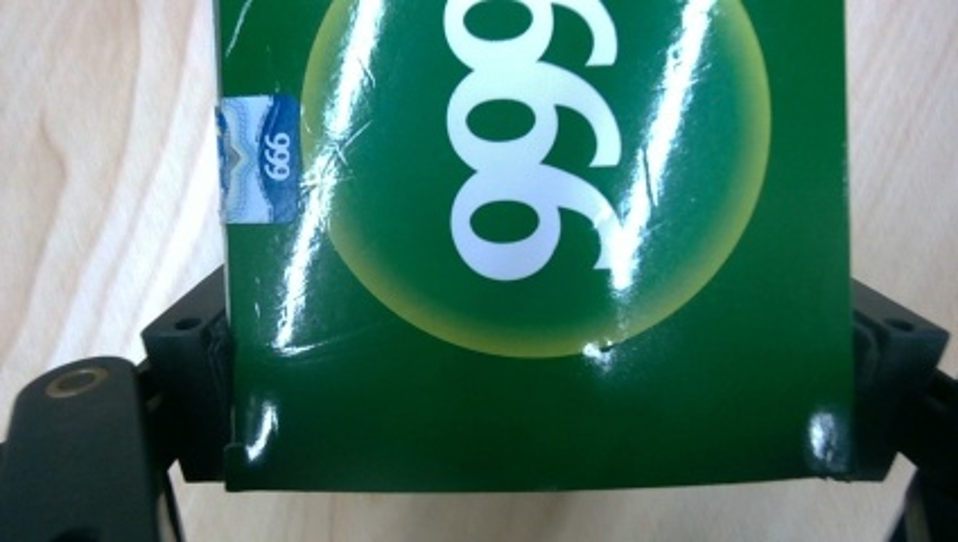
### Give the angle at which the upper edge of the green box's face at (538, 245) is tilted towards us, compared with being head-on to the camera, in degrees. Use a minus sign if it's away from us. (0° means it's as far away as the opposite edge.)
0

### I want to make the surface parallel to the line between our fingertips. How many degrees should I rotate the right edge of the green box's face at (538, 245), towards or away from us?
Turn it away from us by 1°

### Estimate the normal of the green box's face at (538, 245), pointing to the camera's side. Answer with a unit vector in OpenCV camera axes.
(-0.02, 0.05, -1.00)

